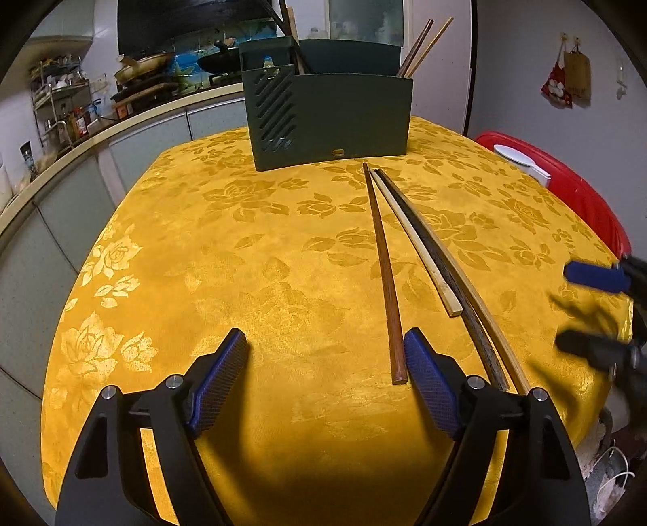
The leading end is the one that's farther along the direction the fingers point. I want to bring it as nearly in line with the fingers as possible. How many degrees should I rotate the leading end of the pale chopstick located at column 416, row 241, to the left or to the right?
Turn it 7 deg right.
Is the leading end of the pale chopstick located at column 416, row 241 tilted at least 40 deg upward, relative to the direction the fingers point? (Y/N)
N
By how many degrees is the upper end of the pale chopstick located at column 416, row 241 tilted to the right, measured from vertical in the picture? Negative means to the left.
-31
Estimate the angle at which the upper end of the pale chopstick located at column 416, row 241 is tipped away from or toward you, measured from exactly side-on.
50 deg away.
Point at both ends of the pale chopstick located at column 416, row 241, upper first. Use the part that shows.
column 369, row 170 and column 456, row 316
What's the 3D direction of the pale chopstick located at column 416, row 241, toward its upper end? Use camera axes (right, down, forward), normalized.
[-0.11, -0.68, 0.72]
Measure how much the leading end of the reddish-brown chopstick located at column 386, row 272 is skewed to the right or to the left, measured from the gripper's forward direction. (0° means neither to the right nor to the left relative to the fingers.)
4 deg right.
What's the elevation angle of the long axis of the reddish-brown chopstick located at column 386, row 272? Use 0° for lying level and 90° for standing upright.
0 deg.
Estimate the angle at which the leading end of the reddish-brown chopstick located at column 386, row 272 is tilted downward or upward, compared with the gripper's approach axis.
30 deg up.
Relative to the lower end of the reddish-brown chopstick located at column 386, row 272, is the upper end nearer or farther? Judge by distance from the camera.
Farther.
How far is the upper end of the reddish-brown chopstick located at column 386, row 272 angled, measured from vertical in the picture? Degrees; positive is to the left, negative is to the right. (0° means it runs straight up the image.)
9
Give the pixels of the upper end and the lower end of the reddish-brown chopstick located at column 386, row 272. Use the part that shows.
column 364, row 162 and column 400, row 384
